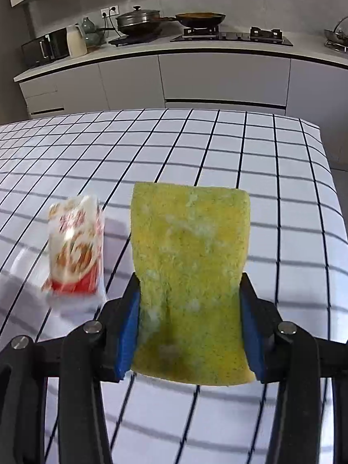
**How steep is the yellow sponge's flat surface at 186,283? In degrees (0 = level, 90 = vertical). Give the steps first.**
Normal (right, down, forward): x=-0.17, y=-0.35, z=-0.92
Up: x=-0.12, y=-0.61, z=-0.78
Result: 17°

